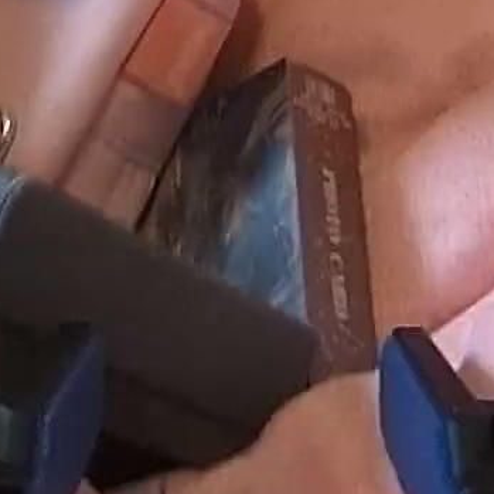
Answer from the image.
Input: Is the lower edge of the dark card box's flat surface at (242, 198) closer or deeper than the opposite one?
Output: Closer
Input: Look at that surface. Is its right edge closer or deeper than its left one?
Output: Closer
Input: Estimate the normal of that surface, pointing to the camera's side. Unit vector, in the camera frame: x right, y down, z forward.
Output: x=-0.67, y=-0.27, z=-0.69
